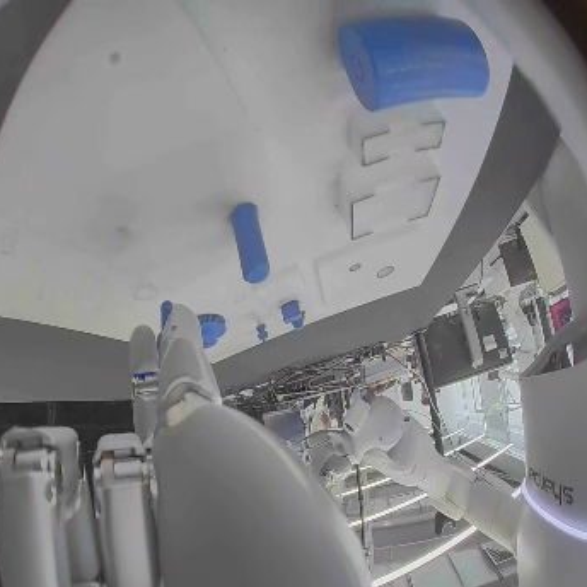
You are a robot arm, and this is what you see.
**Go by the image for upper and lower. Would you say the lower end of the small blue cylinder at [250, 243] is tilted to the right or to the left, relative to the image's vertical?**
right

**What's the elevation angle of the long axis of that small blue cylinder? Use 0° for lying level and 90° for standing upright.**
85 degrees

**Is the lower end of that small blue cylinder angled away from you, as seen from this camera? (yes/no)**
no

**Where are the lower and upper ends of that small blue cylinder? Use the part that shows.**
[259, 282] and [240, 204]

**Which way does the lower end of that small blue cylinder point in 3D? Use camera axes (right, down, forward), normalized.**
x=0.26, y=0.85, z=-0.46

